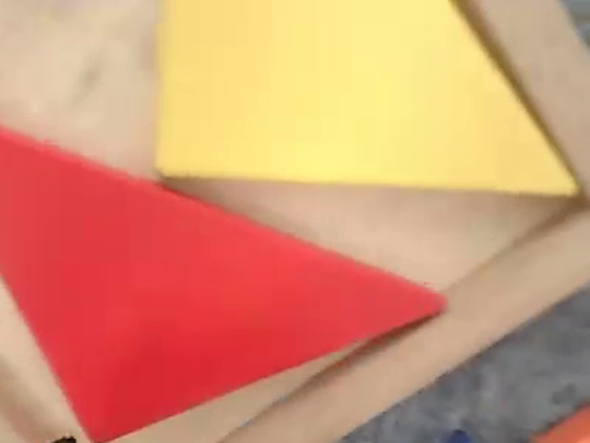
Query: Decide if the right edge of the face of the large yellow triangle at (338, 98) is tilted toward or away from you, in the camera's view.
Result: Away
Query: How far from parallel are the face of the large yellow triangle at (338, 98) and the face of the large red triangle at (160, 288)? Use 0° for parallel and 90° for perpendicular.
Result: 3 degrees
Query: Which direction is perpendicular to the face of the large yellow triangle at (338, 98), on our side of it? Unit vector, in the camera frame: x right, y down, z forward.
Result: x=0.18, y=0.13, z=-0.97
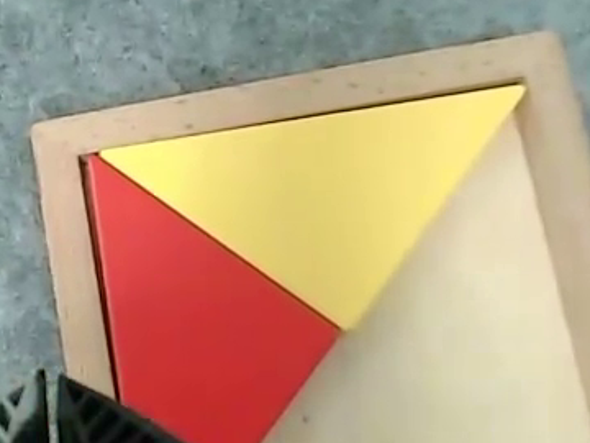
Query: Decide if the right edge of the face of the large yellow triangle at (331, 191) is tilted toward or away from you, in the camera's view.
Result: Away
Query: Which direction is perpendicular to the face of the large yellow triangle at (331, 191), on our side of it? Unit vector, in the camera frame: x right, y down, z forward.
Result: x=0.16, y=-0.25, z=-0.95
